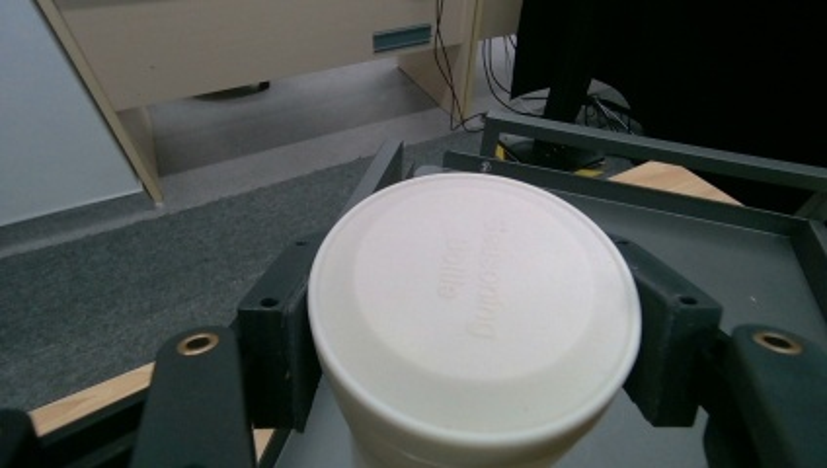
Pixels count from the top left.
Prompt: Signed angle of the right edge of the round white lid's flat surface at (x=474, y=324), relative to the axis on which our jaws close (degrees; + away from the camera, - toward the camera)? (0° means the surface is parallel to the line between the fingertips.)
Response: 2

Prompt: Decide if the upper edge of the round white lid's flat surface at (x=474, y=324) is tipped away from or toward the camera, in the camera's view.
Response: away from the camera

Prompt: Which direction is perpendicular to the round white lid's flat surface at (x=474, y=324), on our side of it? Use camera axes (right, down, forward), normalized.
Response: x=0.03, y=-0.67, z=-0.74

